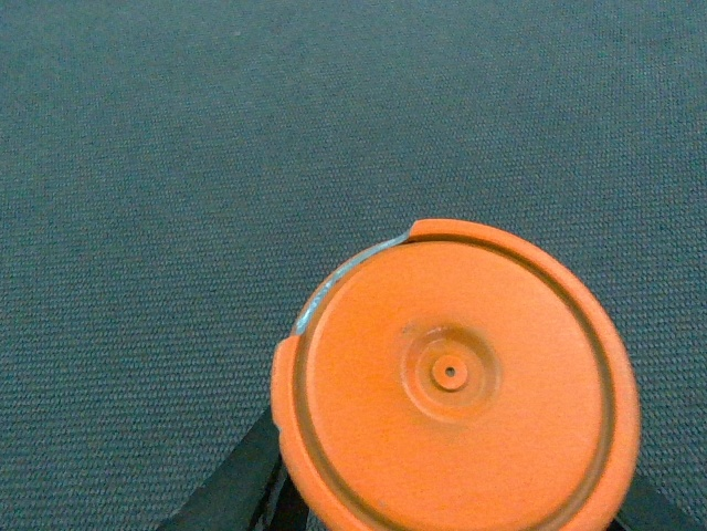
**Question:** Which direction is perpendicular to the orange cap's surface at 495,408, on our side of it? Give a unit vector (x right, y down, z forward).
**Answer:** x=-0.04, y=-0.36, z=-0.93

